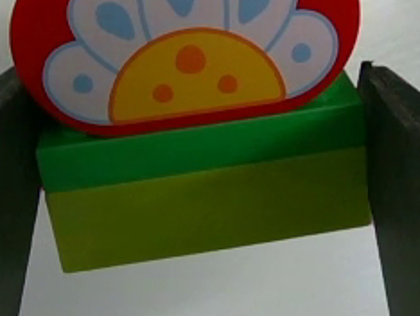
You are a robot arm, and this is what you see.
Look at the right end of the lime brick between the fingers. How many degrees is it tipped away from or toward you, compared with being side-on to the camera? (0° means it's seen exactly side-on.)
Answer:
1 deg toward.
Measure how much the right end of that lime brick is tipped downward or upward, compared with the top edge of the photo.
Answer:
9 deg up.
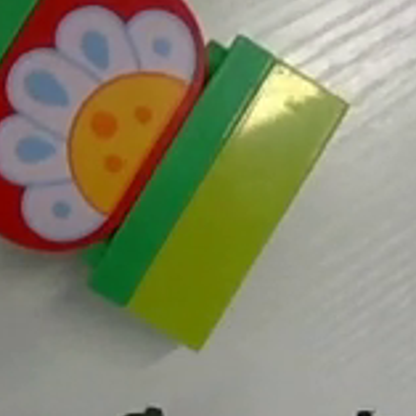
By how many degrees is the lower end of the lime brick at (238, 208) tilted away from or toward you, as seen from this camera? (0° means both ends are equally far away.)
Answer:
1 deg toward.
